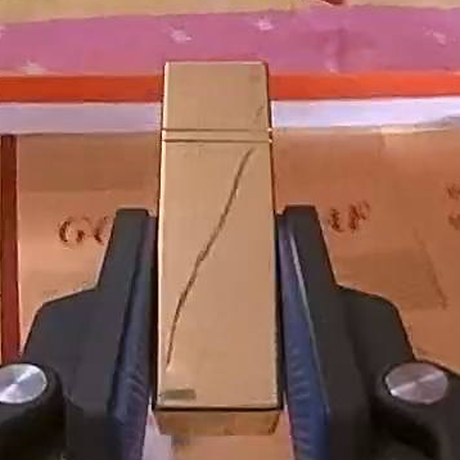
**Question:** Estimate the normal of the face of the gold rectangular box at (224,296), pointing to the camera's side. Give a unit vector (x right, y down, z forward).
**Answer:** [-0.05, -0.52, -0.86]

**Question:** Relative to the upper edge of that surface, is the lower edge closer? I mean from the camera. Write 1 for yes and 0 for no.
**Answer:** 1

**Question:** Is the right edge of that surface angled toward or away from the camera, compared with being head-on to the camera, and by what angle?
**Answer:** Toward the camera by 3°

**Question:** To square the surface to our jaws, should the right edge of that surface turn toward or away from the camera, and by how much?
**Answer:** Turn it away from the camera by 4°

